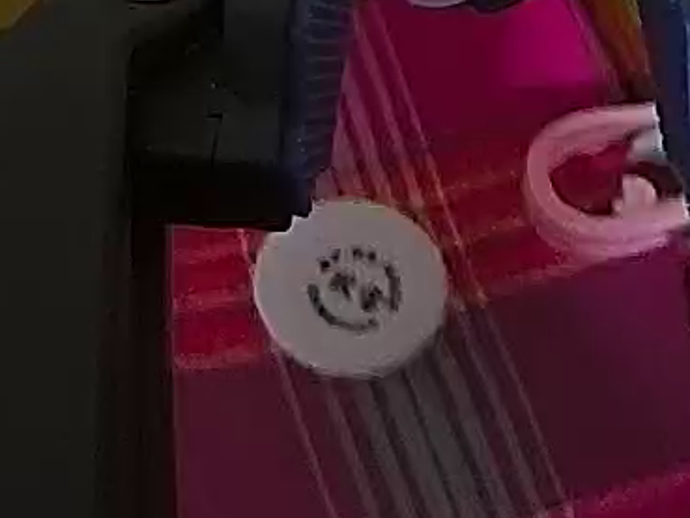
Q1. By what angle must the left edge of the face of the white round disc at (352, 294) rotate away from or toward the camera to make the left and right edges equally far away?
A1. Turn it toward the camera by 3 degrees

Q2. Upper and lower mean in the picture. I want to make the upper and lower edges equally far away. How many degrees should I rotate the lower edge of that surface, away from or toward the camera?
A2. Turn it away from the camera by 7 degrees

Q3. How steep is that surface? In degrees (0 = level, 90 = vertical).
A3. 2 degrees

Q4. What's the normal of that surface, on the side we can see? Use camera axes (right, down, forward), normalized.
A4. (-0.06, -0.15, -0.99)

